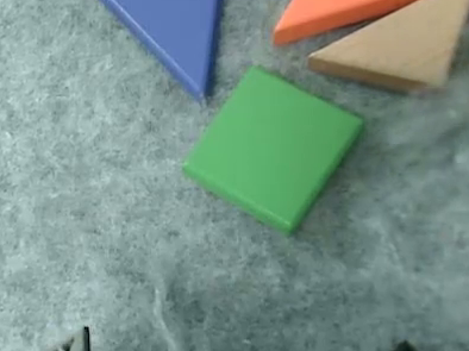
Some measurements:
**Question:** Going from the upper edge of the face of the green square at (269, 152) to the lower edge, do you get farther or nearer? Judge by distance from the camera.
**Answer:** Nearer

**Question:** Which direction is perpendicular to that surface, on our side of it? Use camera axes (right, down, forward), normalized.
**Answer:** x=-0.07, y=-0.36, z=-0.93

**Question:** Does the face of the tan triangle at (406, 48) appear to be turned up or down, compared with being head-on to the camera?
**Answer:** Up

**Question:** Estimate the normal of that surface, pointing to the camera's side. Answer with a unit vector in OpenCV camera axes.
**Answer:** x=-0.07, y=-0.33, z=-0.94

